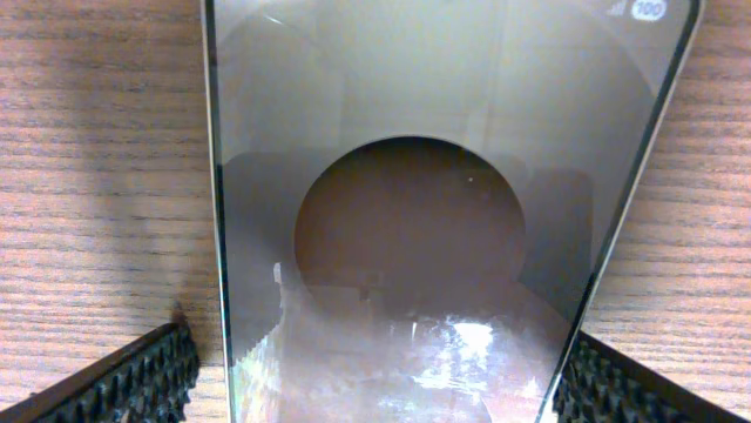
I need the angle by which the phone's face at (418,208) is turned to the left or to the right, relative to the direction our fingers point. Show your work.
Normal (right, down, forward): (-0.01, 0.37, -0.93)
Fingers: (0.01, -0.44, 0.90)
Result: 0°

